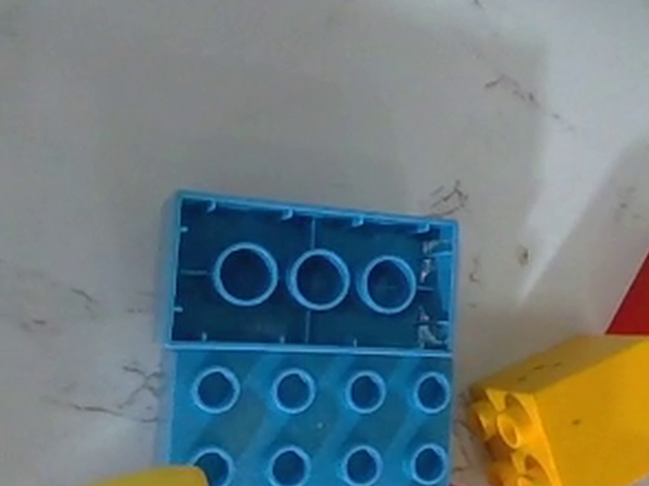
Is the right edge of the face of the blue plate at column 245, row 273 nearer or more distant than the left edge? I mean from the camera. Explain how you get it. Normal (right, down, forward): x=0.33, y=-0.10, z=-0.94
Result: More distant.
